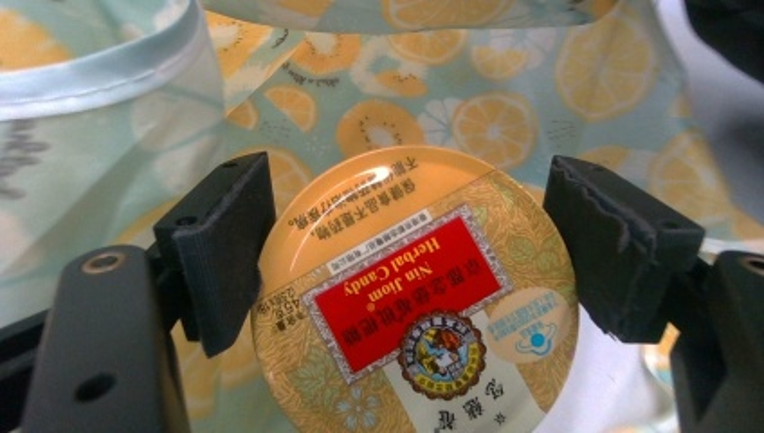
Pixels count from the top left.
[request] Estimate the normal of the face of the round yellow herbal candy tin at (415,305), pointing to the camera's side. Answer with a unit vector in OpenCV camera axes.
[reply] [-0.01, -0.10, -0.99]
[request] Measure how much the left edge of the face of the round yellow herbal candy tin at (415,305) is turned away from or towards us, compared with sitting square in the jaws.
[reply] Away from us by 1 degree.
